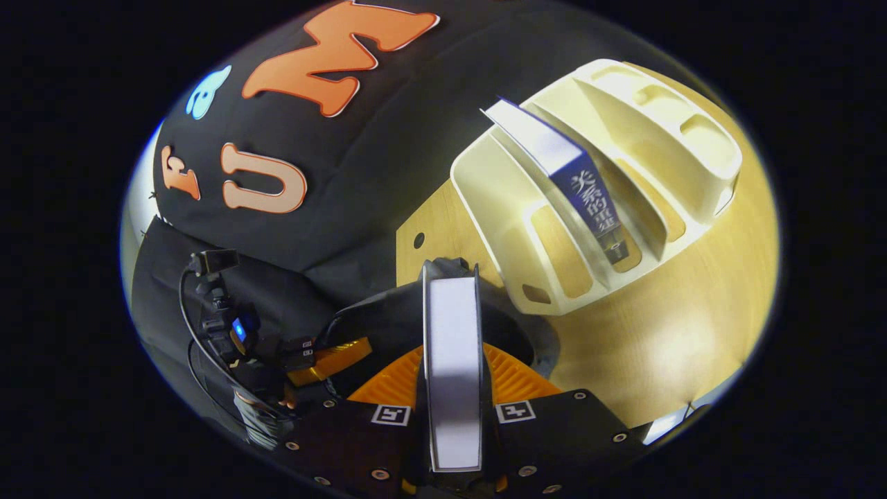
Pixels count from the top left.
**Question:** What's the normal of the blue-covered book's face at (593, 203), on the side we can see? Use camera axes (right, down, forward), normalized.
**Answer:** [0.09, 0.81, -0.58]

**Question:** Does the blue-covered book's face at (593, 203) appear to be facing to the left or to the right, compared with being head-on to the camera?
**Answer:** Right

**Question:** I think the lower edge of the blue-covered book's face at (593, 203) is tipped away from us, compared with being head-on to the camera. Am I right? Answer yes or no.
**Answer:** Yes

